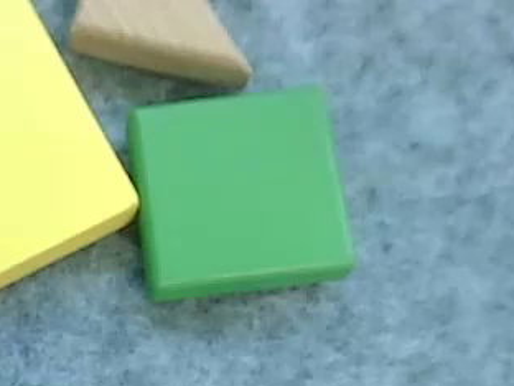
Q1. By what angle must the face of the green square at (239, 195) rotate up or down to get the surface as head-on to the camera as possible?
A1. Turn it down by 24°.

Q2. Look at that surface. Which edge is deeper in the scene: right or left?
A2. Right.

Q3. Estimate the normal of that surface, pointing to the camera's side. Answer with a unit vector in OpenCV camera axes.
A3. [0.23, -0.40, -0.89]

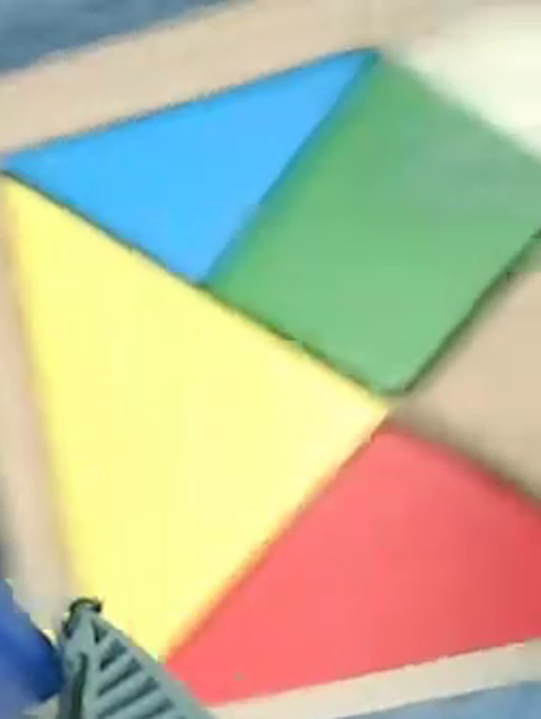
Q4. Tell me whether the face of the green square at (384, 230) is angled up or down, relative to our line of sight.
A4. Down.

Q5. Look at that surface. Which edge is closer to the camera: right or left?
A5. Left.

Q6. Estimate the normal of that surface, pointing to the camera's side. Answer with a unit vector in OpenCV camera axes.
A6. [0.33, 0.30, -0.89]

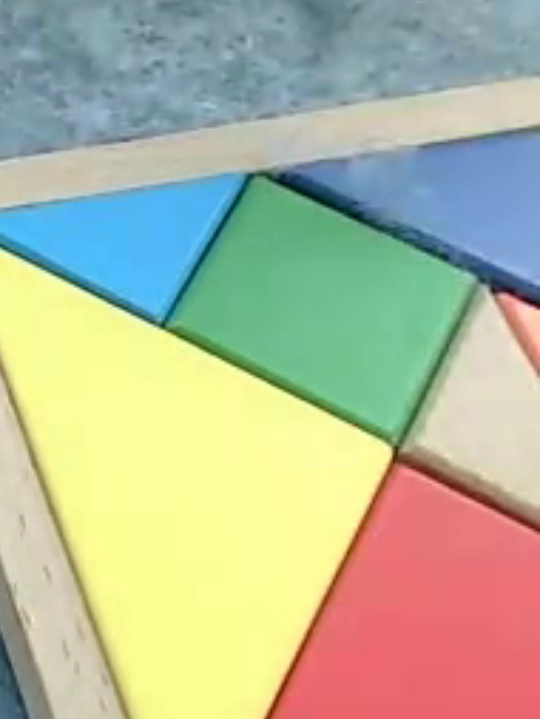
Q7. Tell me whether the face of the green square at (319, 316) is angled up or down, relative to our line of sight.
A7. Up.

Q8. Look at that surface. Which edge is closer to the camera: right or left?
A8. Left.

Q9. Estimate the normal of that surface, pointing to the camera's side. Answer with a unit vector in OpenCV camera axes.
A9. [0.38, -0.53, -0.75]

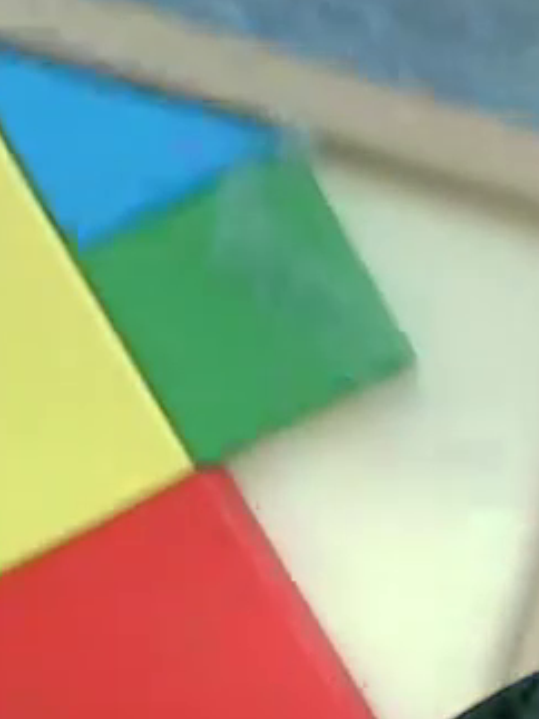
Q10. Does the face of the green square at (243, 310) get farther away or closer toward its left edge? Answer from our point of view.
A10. Farther away.

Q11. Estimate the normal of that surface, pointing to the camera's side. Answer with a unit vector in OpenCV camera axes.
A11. [-0.26, -0.09, -0.96]

